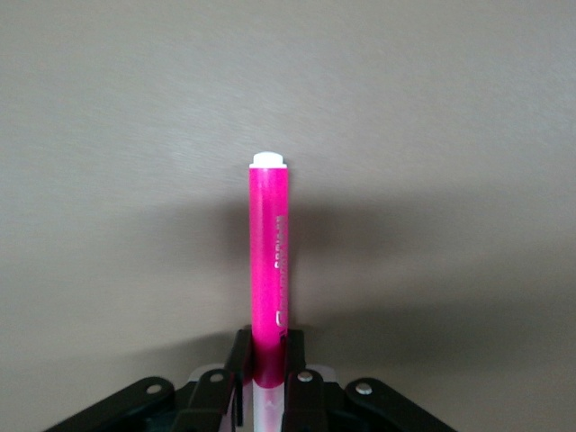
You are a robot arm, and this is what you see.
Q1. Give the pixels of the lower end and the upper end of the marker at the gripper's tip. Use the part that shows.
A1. [271, 431] and [267, 152]

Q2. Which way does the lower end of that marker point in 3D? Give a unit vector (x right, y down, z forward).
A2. [0.00, 0.99, 0.17]

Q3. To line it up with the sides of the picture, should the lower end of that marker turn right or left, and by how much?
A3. turn it left by 1 degree

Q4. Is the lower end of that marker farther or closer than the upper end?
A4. farther

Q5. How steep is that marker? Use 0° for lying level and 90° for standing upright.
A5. 1 degree

